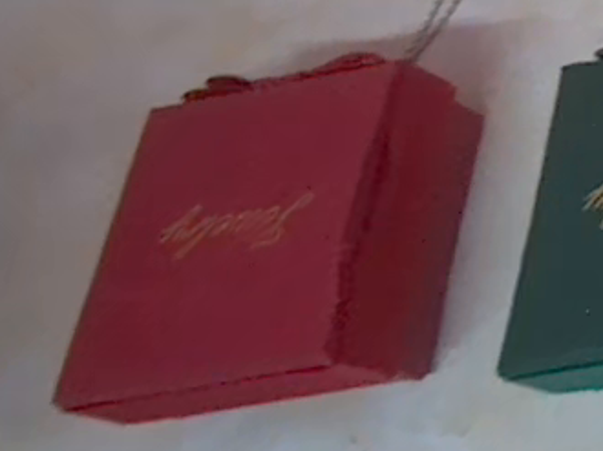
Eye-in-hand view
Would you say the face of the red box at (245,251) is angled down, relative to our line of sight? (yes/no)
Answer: No
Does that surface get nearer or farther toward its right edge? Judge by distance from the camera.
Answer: Nearer
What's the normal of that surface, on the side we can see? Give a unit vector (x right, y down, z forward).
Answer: x=-0.72, y=-0.31, z=-0.62
